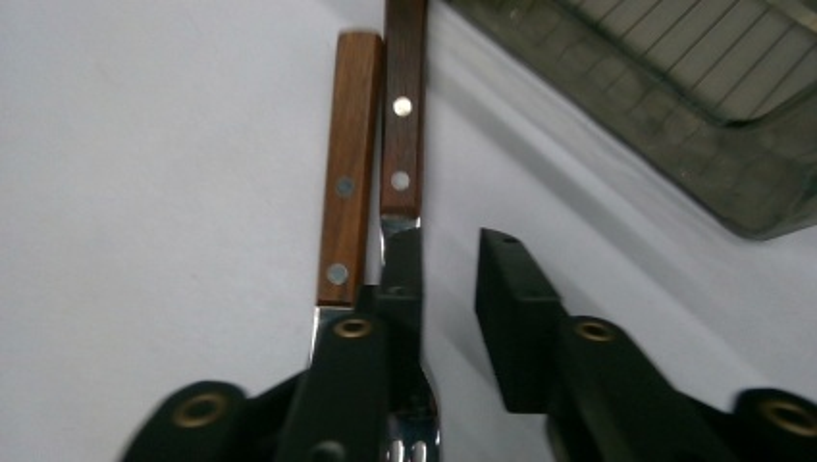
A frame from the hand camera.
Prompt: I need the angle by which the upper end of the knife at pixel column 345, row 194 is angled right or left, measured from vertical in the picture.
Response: Right by 5 degrees

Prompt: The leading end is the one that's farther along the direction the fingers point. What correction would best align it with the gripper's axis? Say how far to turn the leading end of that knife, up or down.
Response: Turn it down by 57 degrees

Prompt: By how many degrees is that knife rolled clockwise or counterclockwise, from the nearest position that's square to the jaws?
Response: Clockwise by 3 degrees

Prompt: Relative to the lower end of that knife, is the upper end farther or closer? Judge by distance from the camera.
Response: Farther

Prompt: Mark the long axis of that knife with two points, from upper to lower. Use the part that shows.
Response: column 361, row 30 and column 331, row 350

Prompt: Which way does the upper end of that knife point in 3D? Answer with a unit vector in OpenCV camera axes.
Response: x=0.05, y=-0.97, z=0.26

